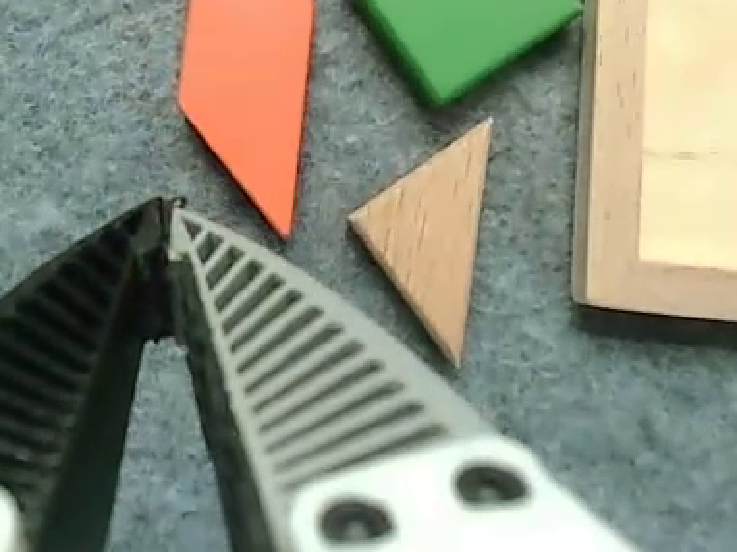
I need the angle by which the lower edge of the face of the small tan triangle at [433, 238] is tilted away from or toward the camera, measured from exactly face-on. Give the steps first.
Normal (right, down, forward): [0.11, 0.04, -0.99]
Result: 0°
